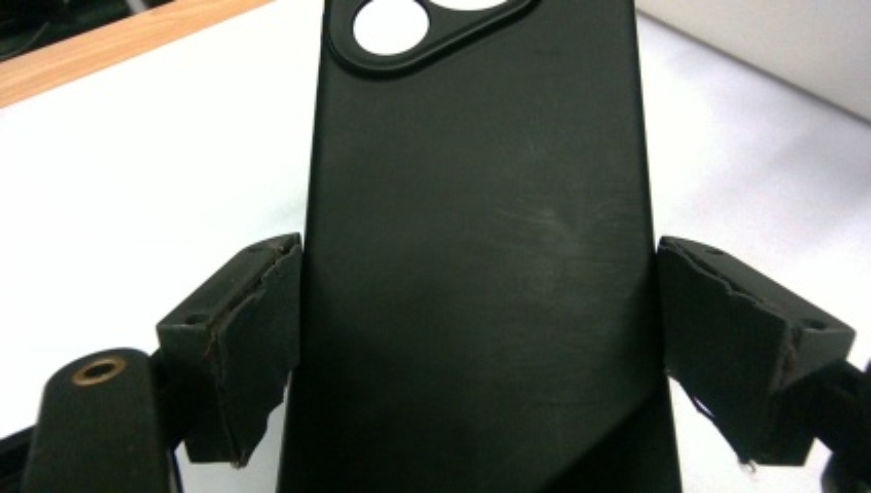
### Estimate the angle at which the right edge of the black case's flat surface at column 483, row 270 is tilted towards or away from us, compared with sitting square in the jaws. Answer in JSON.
{"direction": "towards", "degrees": 3}

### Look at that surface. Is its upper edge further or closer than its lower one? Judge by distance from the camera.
further

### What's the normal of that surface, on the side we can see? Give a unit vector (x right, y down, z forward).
x=-0.05, y=-0.24, z=-0.97

